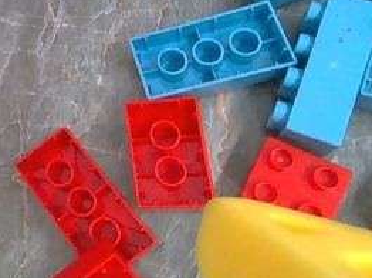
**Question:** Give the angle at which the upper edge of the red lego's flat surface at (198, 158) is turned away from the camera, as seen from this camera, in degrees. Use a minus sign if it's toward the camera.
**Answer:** 4

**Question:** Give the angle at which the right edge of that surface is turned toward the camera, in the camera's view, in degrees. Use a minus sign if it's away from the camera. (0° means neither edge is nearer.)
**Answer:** -3

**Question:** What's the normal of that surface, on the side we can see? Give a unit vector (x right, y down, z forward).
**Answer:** [0.03, -0.09, -1.00]

